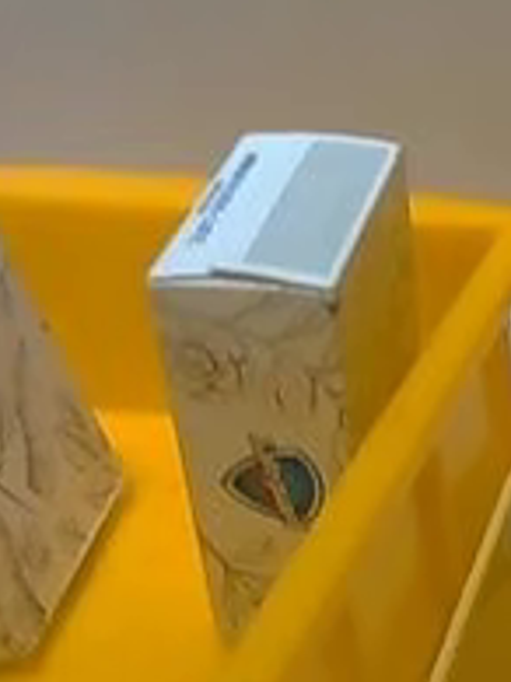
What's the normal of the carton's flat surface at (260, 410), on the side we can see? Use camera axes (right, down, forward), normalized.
(-0.30, 0.57, -0.76)
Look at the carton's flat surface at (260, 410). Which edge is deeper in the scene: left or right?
left
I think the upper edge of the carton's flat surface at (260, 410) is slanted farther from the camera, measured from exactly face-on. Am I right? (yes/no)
no
